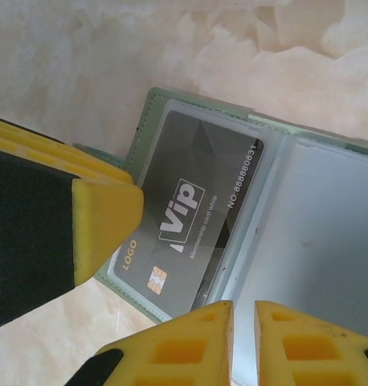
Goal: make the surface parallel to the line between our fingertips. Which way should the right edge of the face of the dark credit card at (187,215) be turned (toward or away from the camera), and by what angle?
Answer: Turn it 27 deg away from the camera.
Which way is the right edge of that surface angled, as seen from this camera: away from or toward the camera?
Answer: Toward the camera.
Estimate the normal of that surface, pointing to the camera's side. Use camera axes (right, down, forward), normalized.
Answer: x=-0.61, y=-0.09, z=-0.79
